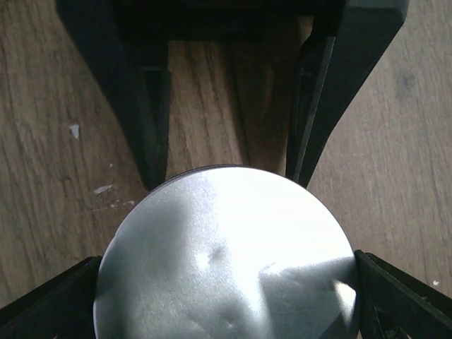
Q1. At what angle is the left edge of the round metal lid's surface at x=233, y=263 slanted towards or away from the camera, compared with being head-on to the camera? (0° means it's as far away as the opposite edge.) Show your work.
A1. Normal (right, down, forward): [0.05, -0.14, -0.99]
Result: towards by 5°

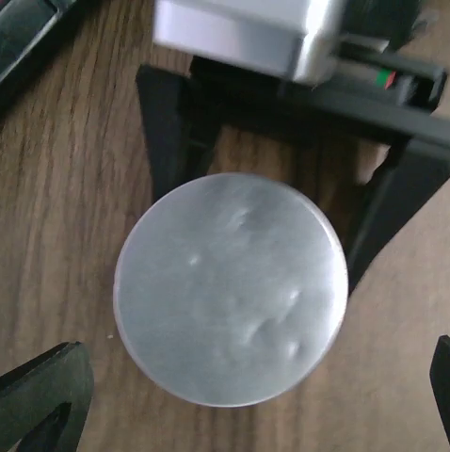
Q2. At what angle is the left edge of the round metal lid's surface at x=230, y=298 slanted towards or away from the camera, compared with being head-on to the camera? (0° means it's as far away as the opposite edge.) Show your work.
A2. Normal (right, down, forward): [-0.09, -0.27, -0.96]
Result: away by 5°

